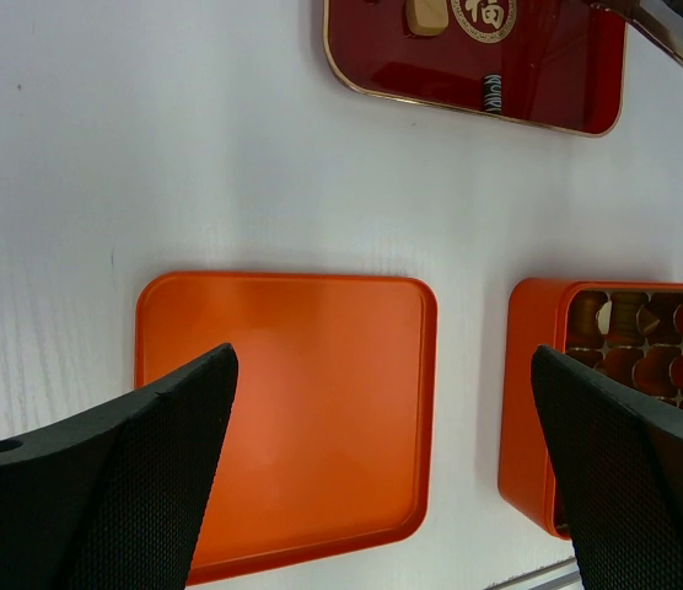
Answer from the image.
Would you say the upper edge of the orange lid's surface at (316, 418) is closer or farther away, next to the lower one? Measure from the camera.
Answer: Closer
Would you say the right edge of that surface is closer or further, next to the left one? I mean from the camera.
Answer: Further
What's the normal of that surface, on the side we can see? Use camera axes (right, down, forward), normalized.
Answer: x=0.31, y=0.08, z=-0.95
